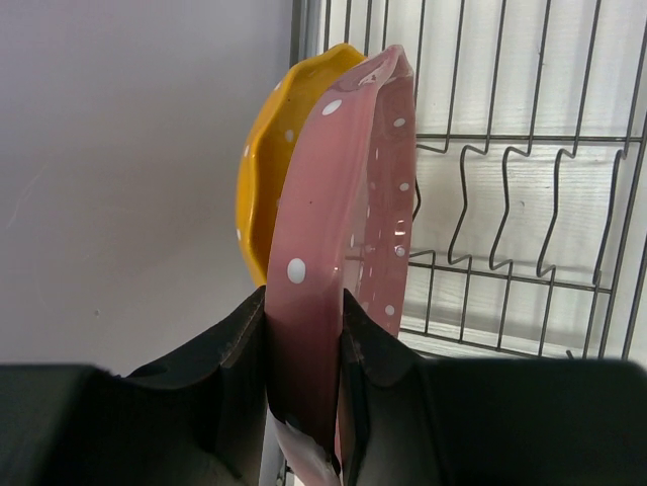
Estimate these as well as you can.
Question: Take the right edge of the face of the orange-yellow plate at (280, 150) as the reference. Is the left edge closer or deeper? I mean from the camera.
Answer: Closer.

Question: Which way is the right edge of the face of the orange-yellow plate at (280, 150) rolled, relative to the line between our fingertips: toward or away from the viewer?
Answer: Away from the viewer.

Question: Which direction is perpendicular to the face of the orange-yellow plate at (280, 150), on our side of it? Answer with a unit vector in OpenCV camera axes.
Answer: (0.75, 0.18, -0.64)

